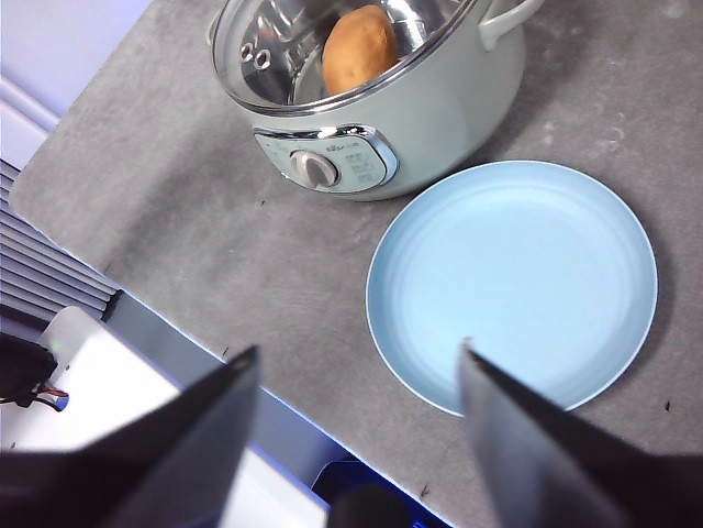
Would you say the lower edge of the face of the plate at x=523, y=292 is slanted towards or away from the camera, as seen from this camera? Towards.
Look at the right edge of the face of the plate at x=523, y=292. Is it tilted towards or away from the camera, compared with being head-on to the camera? Towards.
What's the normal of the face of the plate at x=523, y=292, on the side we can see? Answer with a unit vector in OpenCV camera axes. [-0.42, -0.40, -0.81]
